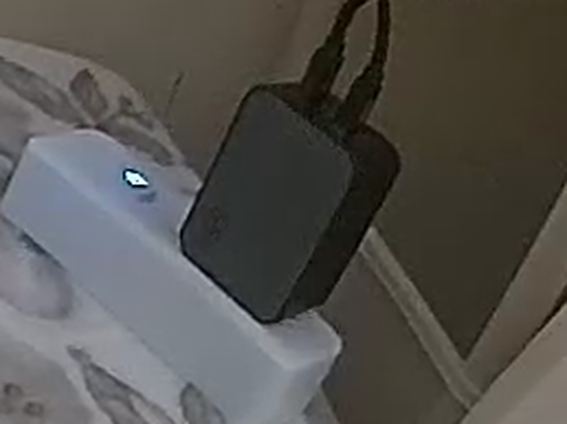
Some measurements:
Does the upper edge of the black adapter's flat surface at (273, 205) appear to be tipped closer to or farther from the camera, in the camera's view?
Closer
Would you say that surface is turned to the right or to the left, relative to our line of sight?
Left
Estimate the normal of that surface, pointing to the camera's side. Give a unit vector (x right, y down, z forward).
[-0.41, 0.18, -0.89]
